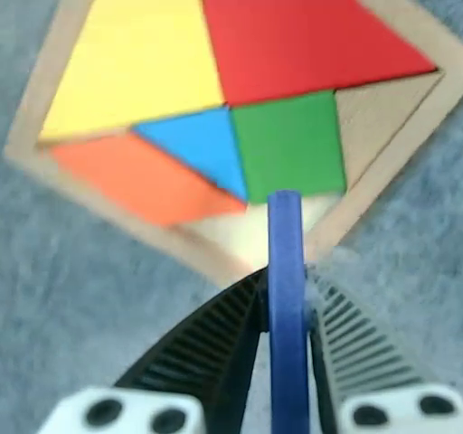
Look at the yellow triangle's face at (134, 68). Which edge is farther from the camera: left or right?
left
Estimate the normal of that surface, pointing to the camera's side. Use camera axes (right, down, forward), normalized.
(-0.19, 0.41, -0.89)
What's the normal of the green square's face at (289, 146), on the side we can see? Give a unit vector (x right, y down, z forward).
(-0.16, 0.41, -0.90)
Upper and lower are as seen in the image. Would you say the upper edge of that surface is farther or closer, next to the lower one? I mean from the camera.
closer
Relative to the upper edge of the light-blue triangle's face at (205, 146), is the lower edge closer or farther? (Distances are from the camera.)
farther
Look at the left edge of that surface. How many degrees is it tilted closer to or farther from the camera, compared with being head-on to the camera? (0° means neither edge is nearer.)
15° farther
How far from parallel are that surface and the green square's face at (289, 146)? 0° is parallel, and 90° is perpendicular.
2°
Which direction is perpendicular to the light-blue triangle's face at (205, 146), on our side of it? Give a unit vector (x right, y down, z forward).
(-0.19, 0.42, -0.89)
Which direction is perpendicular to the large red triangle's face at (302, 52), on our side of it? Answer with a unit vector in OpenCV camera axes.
(-0.17, 0.40, -0.90)
